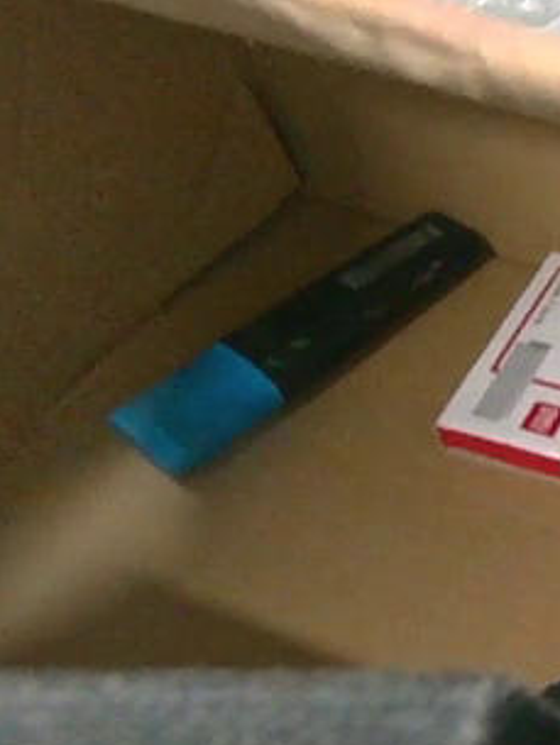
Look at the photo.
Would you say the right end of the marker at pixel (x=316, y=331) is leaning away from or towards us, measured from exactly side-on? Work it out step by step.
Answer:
Ends: right (x=473, y=224); left (x=139, y=452)
Axis, left to right (right, down, forward): x=0.76, y=-0.61, z=0.22
Result: away
